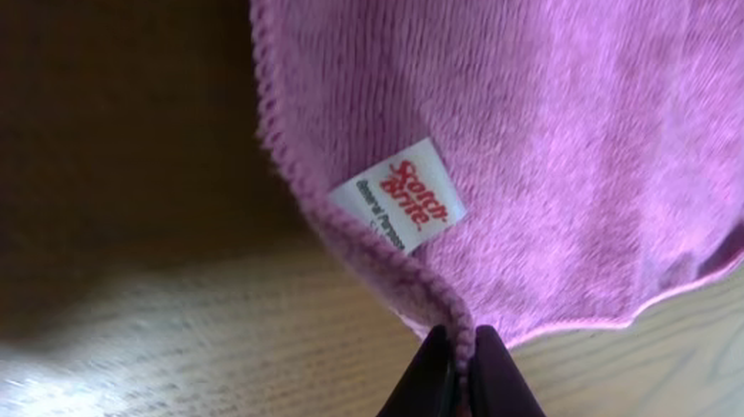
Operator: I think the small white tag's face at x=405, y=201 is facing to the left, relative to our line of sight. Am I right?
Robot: No.
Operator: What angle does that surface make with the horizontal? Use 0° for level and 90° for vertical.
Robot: 3°.
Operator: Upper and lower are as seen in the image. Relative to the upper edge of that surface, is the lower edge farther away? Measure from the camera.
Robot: Yes.
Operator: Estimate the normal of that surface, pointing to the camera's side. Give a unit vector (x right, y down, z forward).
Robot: (0.43, 0.30, -0.85)
